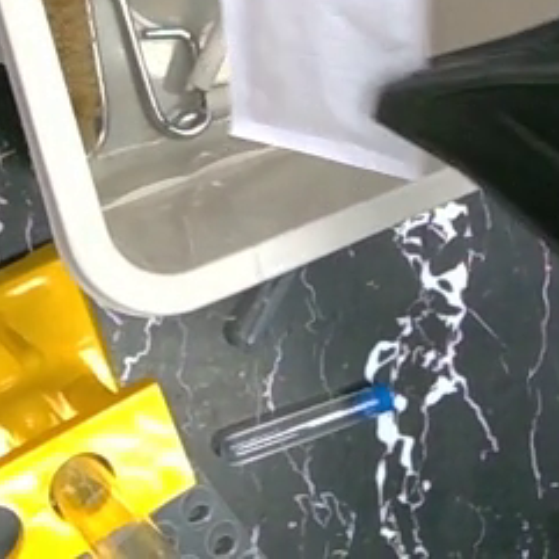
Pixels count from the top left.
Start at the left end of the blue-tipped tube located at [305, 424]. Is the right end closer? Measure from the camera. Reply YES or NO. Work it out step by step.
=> Ends: right [393, 395]; left [215, 453]
Axis, left to right (right, down, forward): (0.91, -0.23, 0.35)
Result: NO
